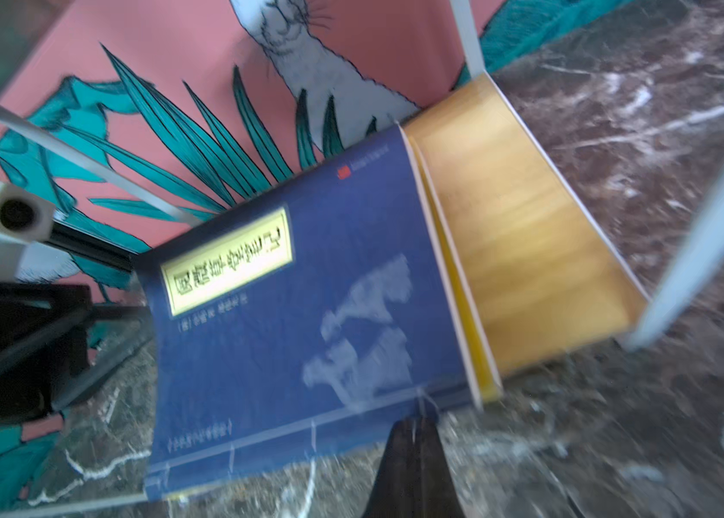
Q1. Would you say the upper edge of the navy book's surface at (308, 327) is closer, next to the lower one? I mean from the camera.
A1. no

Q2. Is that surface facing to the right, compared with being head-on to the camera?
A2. no

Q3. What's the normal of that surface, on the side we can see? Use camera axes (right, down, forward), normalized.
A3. x=-0.56, y=-0.33, z=-0.76

